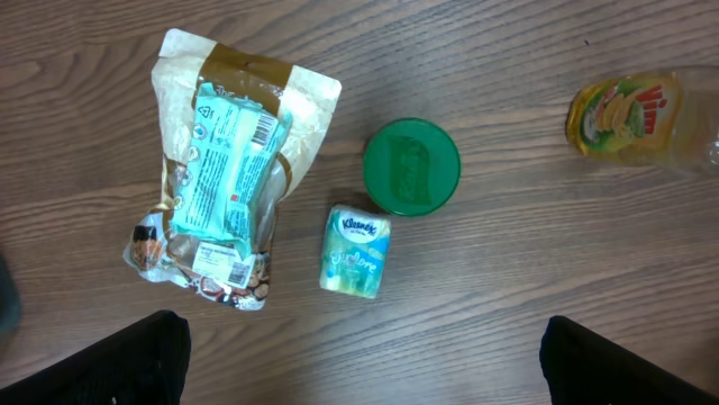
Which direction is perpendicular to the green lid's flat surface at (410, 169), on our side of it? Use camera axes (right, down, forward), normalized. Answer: [-0.04, 0.22, -0.98]
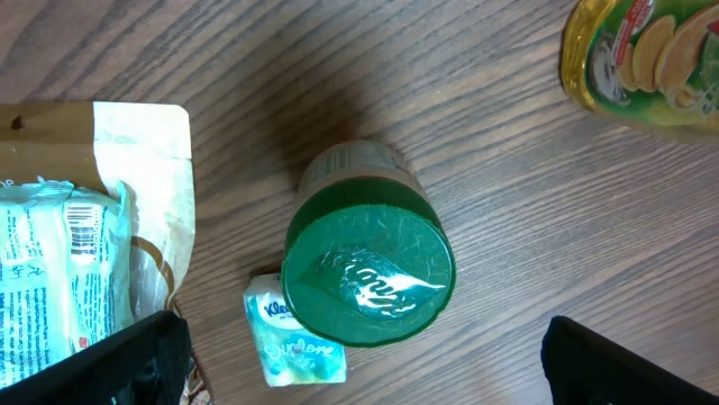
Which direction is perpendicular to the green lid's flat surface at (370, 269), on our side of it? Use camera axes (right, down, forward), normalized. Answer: [0.00, 0.33, -0.94]
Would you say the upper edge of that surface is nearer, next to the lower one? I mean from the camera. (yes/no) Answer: yes
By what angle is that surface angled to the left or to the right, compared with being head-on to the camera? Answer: right by 2 deg
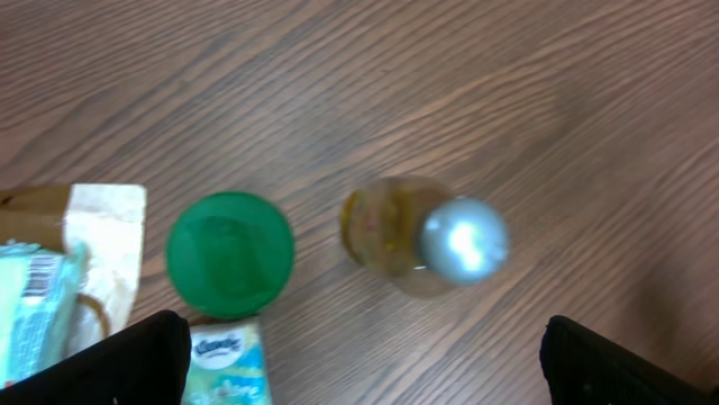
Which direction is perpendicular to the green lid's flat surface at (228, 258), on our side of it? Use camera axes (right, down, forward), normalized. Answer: [0.21, -0.05, -0.98]
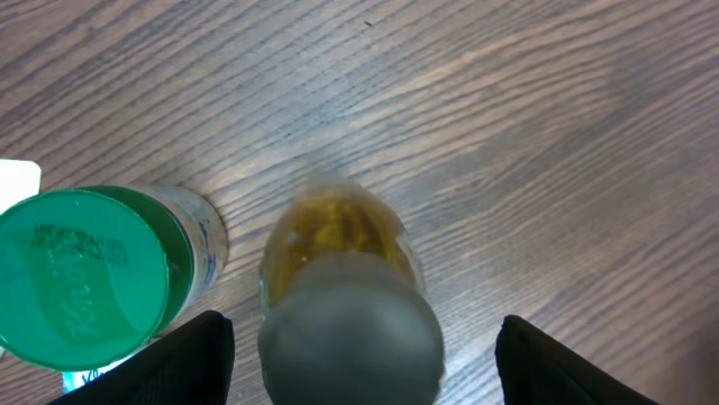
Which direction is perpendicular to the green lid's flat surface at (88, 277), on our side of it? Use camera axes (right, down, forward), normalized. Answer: [0.13, 0.05, -0.99]
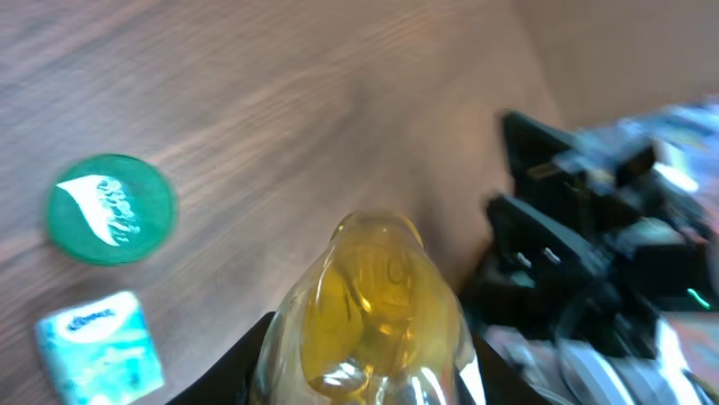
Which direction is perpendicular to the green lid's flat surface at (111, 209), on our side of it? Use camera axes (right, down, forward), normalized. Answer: [0.64, -0.15, -0.76]
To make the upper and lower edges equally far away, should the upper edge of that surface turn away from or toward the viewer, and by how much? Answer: turn it toward the viewer by 8 deg
